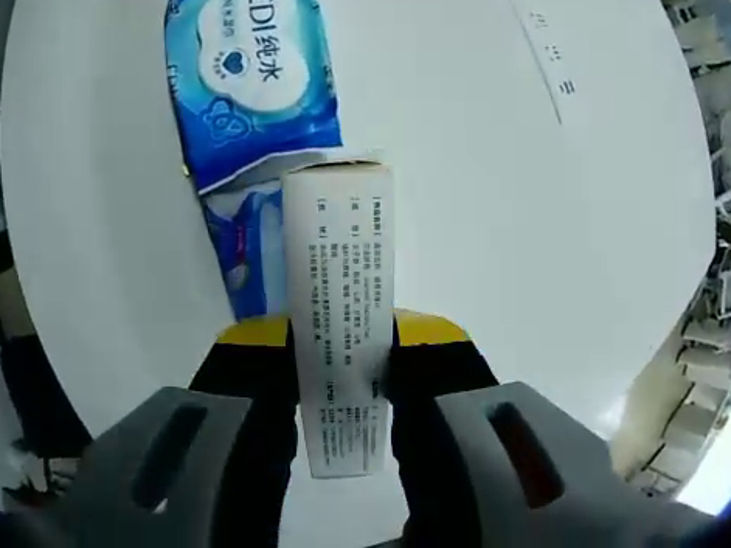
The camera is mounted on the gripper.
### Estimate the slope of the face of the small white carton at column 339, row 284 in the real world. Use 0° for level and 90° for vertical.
5 degrees

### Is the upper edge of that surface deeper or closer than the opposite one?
Closer

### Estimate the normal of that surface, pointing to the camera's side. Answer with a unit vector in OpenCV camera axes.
[0.18, 0.26, -0.95]

